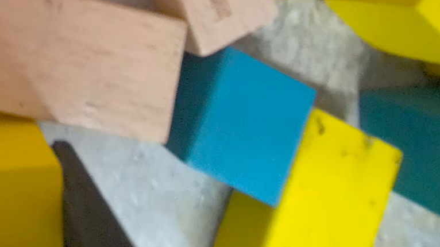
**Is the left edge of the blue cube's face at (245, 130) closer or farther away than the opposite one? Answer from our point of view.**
Closer.

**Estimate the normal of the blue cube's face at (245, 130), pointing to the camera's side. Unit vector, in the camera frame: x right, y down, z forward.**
[0.59, 0.31, -0.75]

